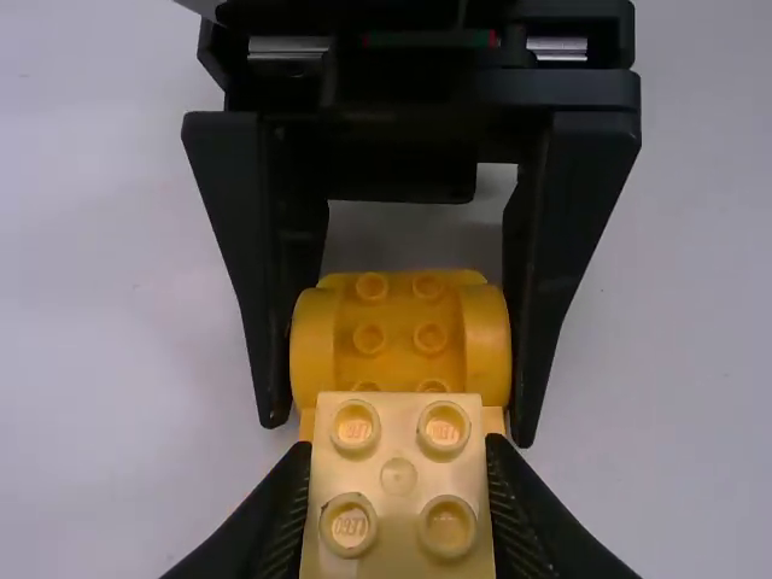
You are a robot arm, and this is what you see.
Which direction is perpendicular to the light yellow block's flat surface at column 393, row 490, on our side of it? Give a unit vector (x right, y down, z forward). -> x=-0.04, y=-0.59, z=-0.80
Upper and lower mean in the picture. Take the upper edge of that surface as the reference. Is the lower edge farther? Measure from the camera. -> no
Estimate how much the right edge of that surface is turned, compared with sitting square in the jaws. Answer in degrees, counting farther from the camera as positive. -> -1
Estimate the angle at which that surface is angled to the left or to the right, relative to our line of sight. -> left by 1 degree
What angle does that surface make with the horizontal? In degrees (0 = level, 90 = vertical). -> 5 degrees
